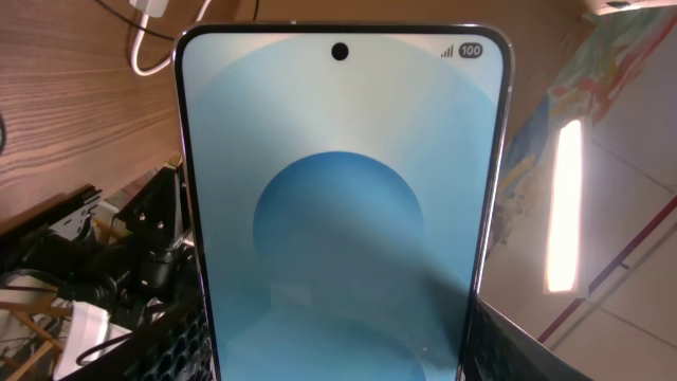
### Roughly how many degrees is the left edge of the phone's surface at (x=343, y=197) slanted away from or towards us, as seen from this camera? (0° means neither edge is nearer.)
1 degree away from us.

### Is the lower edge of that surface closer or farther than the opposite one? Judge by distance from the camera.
Farther.

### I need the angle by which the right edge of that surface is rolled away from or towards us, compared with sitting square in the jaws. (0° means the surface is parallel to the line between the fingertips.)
1 degree towards us.

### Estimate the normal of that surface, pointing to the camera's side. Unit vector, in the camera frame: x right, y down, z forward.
(-0.03, 0.29, -0.96)

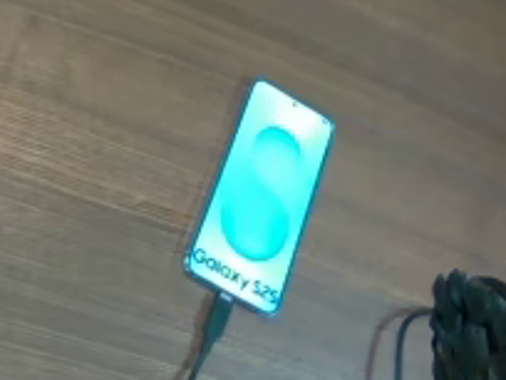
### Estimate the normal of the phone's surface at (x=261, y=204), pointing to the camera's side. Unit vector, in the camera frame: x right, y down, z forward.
(0.52, -0.15, -0.84)

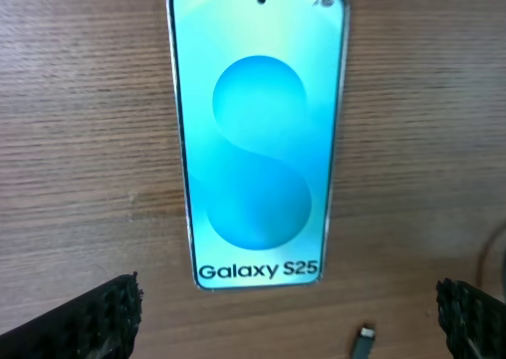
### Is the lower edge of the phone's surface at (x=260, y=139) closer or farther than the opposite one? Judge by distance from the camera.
Farther.

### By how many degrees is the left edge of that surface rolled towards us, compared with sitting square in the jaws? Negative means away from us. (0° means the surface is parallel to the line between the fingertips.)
10

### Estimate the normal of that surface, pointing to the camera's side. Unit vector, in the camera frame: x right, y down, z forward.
(0.05, 0.39, -0.92)

